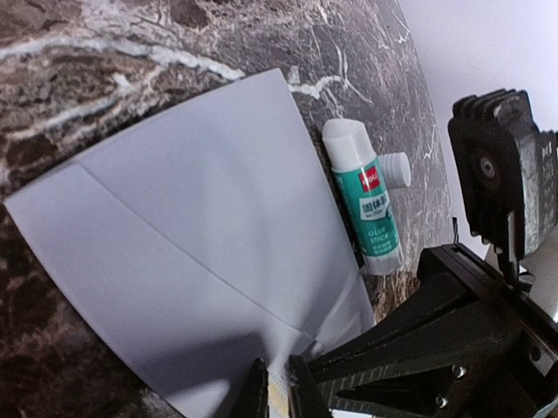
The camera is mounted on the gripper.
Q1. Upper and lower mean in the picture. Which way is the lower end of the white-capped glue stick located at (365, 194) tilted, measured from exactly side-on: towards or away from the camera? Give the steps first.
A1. Ends: lower (386, 274); upper (338, 116)
Axis, upper to lower (right, down, forward): [0.38, 0.85, 0.37]
Result: away

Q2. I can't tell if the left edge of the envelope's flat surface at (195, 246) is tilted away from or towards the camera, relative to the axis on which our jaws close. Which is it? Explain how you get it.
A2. Normal (right, down, forward): [0.77, -0.08, -0.64]
Line between the fingertips: [1.00, -0.02, 0.01]
Result: towards

